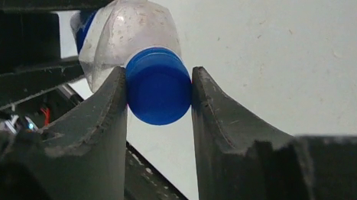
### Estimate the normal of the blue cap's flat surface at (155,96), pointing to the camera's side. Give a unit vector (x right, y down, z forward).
x=0.09, y=0.42, z=-0.90

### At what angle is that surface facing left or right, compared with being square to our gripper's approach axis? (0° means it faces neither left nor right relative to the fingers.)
4° right.

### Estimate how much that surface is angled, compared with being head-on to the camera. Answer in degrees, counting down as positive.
24

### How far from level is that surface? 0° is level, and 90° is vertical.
39°.

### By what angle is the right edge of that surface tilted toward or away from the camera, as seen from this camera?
2° away from the camera.

